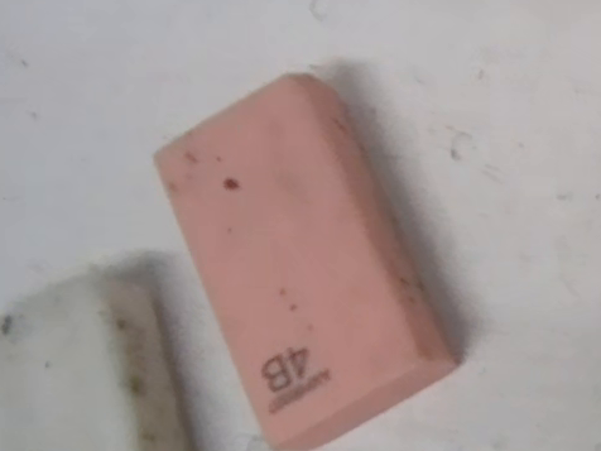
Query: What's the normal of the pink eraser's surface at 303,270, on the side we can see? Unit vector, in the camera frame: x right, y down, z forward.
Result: (-0.58, -0.23, -0.78)
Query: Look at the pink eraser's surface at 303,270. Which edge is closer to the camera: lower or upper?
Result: Lower.
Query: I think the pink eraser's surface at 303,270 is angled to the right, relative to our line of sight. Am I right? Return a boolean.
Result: False
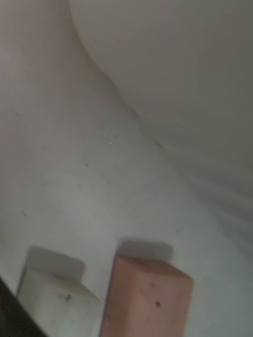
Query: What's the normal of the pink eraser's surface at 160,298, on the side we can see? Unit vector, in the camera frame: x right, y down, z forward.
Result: (0.71, 0.24, -0.66)
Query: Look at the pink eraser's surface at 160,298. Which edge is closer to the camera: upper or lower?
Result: Upper.
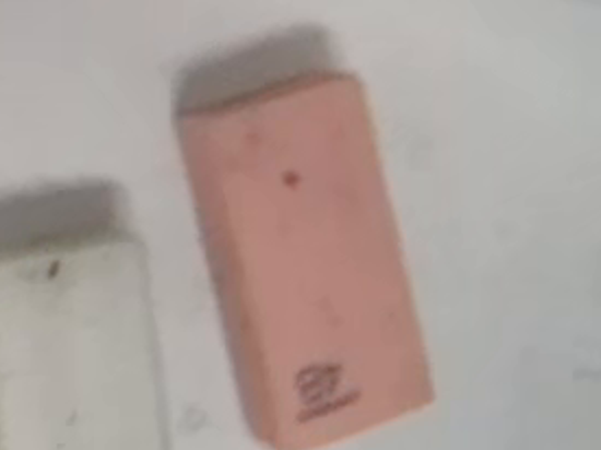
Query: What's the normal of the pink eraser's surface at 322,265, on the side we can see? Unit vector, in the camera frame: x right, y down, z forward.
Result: (0.56, 0.14, -0.82)
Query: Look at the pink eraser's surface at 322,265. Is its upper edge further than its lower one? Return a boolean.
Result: False
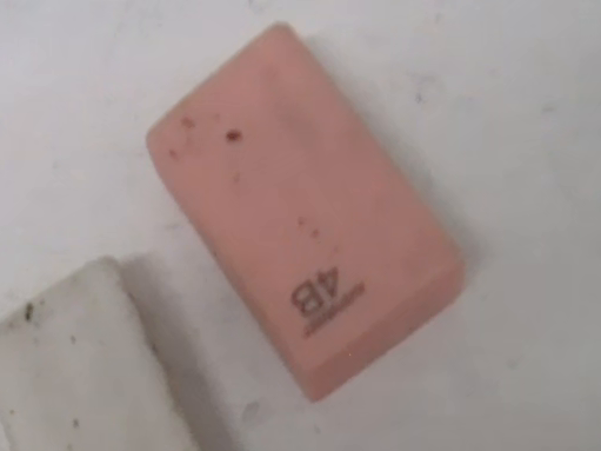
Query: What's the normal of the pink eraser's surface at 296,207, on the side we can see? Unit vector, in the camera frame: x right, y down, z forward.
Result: (-0.15, -0.55, -0.82)
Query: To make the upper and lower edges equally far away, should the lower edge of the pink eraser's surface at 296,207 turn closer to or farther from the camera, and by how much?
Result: Turn it farther from the camera by 35°.
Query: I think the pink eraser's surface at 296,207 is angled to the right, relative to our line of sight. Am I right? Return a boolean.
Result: False
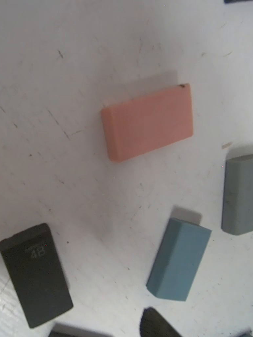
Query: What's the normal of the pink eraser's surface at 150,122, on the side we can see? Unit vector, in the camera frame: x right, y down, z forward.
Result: (0.55, 0.14, -0.82)
